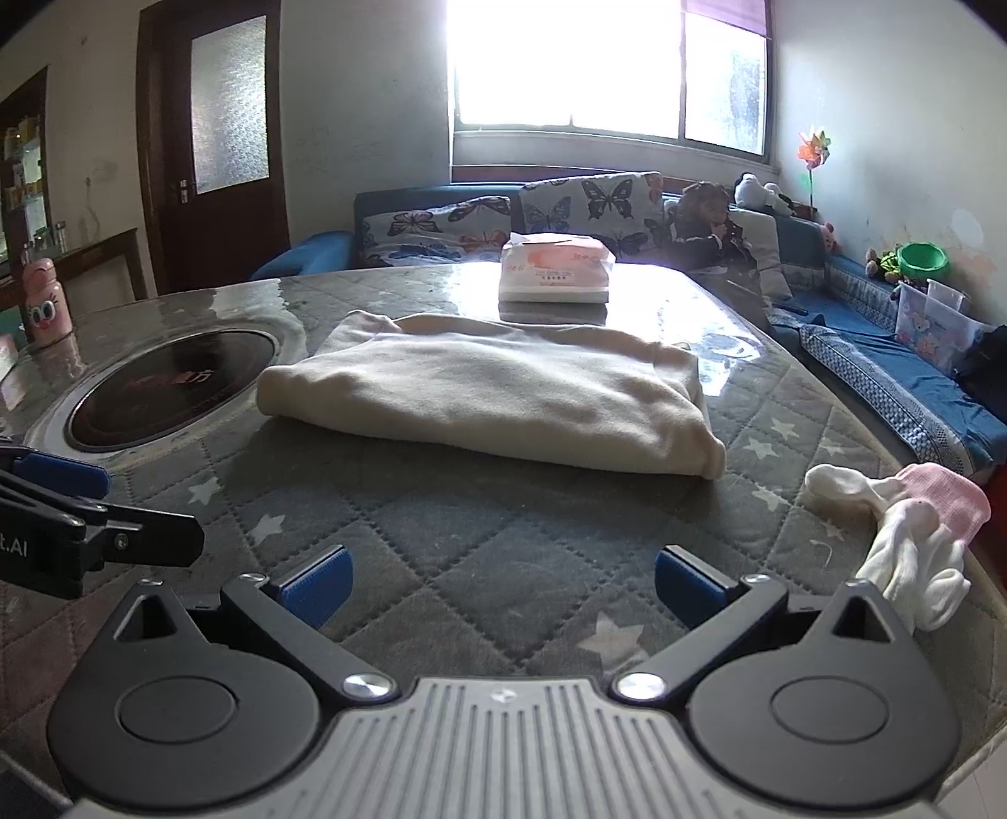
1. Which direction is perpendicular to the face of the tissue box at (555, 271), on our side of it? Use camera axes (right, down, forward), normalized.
(-0.10, 0.12, -0.99)
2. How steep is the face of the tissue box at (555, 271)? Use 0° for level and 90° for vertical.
66 degrees
